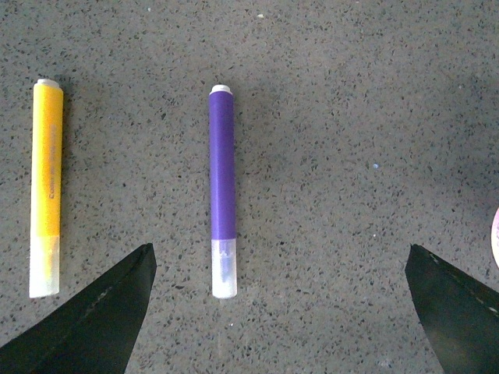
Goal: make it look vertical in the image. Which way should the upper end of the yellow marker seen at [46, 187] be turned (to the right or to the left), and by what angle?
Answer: Turn it 1° left
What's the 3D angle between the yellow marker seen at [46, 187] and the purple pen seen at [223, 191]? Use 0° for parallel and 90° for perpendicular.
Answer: 2°
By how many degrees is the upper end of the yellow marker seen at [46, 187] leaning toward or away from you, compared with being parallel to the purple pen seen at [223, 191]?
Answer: 1° toward
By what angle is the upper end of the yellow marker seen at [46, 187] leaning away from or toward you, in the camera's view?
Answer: 5° away
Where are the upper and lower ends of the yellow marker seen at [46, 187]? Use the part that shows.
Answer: [47, 79] and [45, 296]
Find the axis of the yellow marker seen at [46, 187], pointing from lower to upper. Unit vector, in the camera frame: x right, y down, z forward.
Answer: [-0.03, -1.00, 0.08]
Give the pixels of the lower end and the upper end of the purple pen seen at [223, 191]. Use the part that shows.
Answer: [226, 298] and [220, 85]
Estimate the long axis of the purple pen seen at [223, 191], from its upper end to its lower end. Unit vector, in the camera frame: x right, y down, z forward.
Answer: [0.03, 0.99, -0.11]
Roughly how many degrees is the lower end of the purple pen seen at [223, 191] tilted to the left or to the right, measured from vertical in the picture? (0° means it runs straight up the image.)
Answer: 2° right
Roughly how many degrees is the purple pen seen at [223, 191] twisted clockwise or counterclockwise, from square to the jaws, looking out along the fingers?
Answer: 4° CCW
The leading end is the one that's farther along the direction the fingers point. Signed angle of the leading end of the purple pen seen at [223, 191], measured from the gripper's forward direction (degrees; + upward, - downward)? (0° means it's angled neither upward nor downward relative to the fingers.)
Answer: 55
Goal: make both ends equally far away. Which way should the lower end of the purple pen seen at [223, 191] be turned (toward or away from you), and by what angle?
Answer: Turn it 6° away from me
